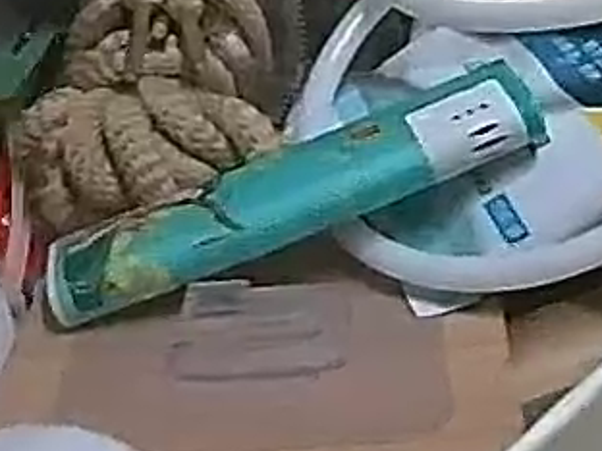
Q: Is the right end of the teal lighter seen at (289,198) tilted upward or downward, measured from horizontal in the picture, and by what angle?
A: 22° upward.
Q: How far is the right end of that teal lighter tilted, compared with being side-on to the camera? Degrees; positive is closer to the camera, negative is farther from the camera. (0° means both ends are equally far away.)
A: 1
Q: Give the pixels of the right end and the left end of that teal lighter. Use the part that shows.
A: (534,92) and (42,296)
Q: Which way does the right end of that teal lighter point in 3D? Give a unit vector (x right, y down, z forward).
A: x=0.92, y=-0.39, z=-0.02
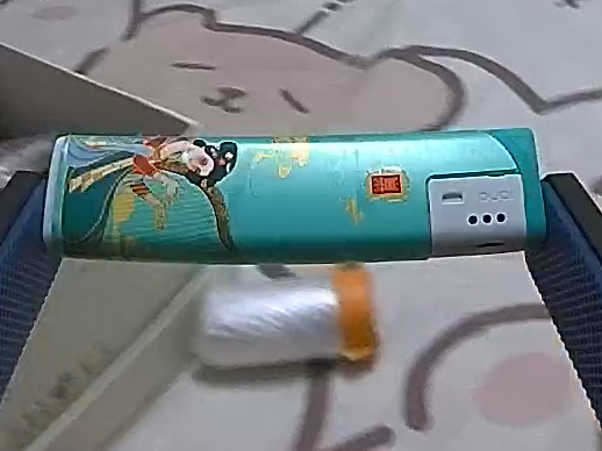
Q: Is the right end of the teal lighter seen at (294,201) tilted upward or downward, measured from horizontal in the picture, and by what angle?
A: 1° downward.
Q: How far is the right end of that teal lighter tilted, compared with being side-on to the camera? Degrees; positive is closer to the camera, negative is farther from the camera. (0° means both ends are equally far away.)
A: 1
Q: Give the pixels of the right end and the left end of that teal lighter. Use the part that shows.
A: (543,194) and (45,190)
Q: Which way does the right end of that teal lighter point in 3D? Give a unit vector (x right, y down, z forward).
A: x=1.00, y=0.01, z=-0.01
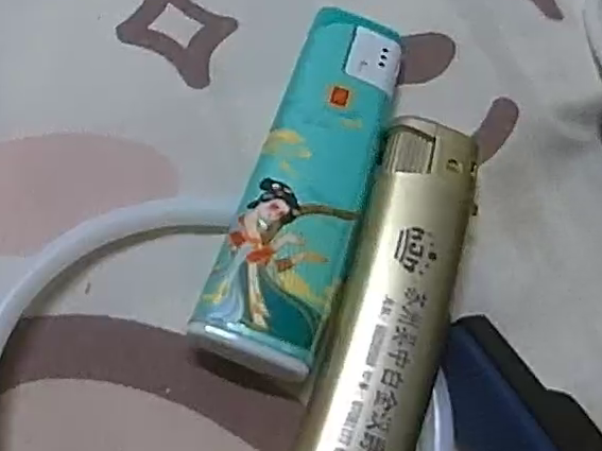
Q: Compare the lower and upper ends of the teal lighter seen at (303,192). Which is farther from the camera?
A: The upper end.
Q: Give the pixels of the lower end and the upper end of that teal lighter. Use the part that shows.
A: (238,364) and (361,17)
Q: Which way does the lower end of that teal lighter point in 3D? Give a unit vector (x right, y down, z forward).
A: x=-0.29, y=0.81, z=-0.51
